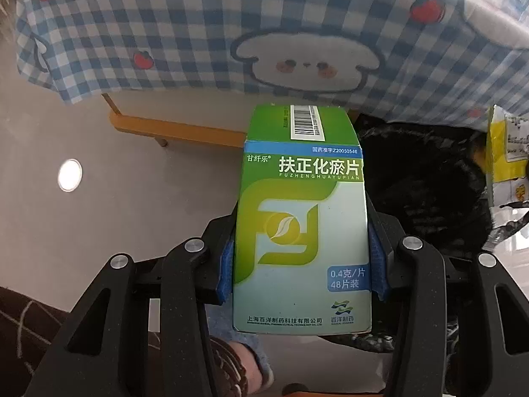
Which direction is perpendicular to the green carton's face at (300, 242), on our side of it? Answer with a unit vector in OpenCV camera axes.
[-0.05, -0.28, -0.96]
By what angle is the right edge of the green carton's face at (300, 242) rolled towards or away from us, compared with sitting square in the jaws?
Away from us by 4 degrees.
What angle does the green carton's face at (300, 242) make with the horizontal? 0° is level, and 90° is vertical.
4 degrees.
